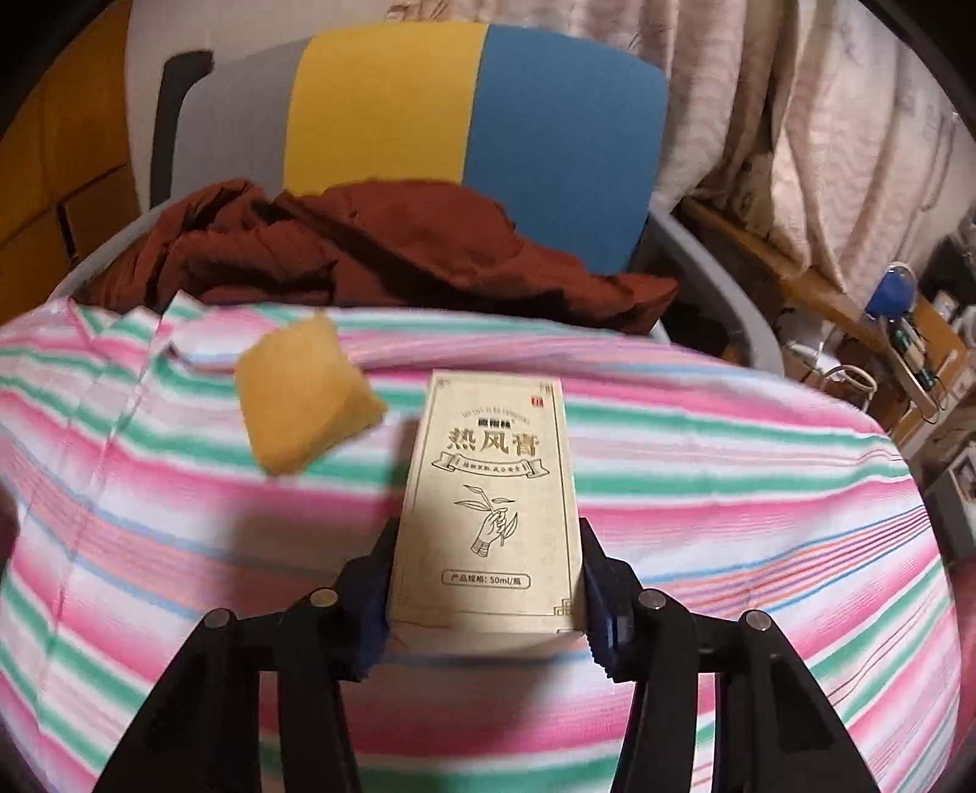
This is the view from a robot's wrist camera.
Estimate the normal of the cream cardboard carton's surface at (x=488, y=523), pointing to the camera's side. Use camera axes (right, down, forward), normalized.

[0.08, -0.72, -0.69]

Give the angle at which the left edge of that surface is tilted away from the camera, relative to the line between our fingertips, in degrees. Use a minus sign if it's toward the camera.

-4

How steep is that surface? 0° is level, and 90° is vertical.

5°

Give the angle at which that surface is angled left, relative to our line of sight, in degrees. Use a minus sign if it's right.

-5

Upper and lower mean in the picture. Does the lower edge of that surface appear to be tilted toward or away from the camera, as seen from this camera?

Toward the camera

